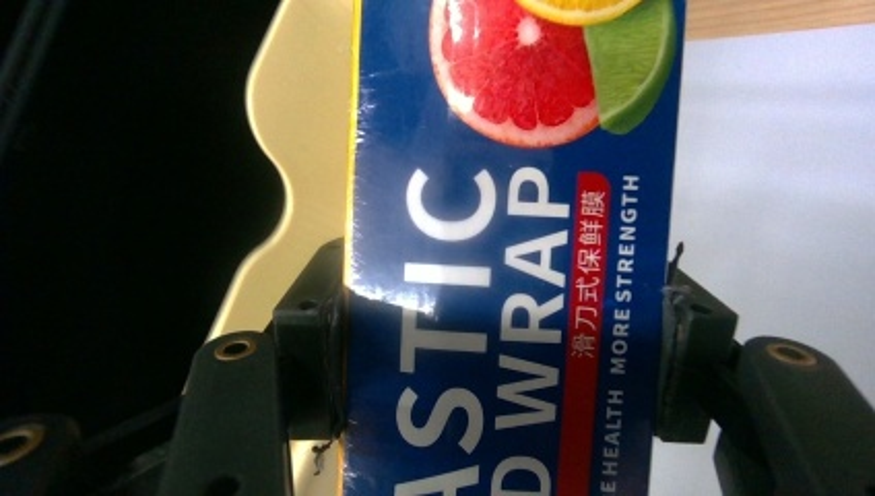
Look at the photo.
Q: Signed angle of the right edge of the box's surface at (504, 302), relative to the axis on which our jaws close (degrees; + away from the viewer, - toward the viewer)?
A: -4
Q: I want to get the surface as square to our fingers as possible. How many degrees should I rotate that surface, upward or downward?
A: turn it down by 15 deg
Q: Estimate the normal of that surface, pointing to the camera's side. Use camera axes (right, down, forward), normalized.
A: (-0.06, 0.04, -1.00)
